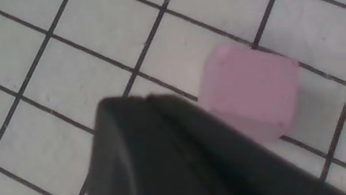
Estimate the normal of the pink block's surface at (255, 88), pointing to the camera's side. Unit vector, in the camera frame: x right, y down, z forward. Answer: (0.17, -0.23, -0.96)
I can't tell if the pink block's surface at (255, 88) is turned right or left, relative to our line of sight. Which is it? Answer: Right
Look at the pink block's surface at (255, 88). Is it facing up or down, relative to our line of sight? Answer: Up
